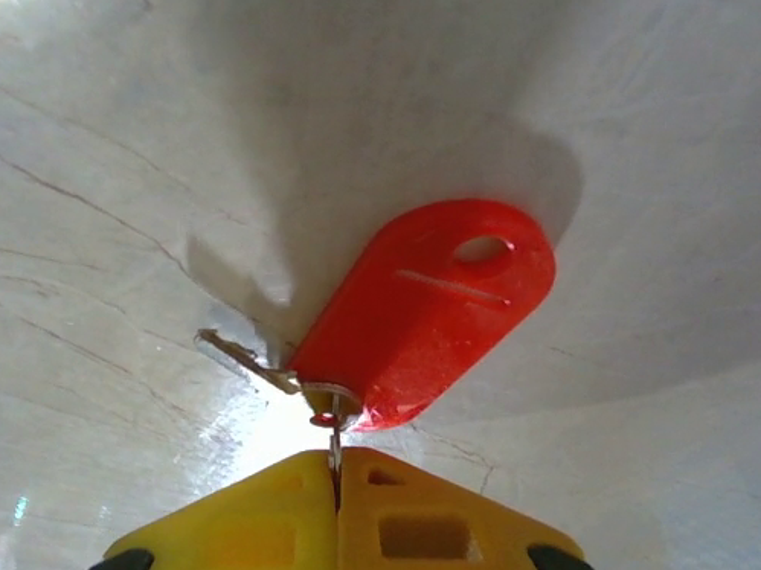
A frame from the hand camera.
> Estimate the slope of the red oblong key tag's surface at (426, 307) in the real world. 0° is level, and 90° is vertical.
2 degrees
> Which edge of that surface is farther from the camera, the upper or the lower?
the lower edge
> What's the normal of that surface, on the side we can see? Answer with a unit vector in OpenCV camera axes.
x=0.05, y=0.75, z=-0.66
